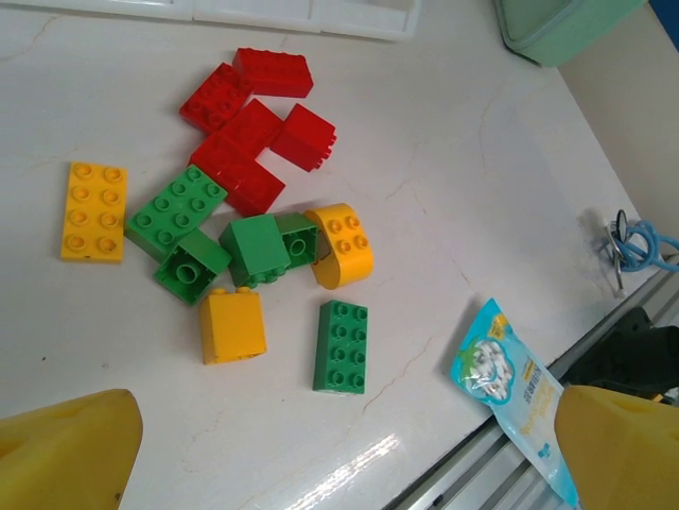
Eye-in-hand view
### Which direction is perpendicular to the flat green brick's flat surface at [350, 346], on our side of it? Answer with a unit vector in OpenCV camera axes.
[0.44, -0.34, -0.83]

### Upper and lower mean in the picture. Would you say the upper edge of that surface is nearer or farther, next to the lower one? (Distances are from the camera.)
Farther

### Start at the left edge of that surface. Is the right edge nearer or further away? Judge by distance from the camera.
Further away

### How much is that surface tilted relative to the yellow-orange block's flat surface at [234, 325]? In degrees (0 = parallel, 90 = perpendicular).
2°

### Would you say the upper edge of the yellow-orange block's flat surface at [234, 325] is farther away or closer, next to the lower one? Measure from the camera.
Farther away

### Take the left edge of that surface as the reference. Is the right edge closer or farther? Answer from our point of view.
Farther

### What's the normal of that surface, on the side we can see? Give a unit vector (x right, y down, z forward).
[0.46, -0.32, -0.83]

